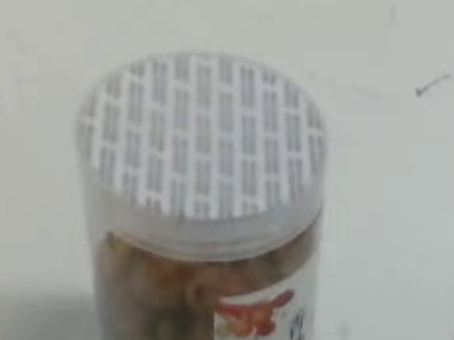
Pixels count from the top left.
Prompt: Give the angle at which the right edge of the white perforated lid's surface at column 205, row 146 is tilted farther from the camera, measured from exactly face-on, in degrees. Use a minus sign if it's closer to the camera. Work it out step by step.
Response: Normal (right, down, forward): [0.01, -0.72, -0.69]
Result: 0

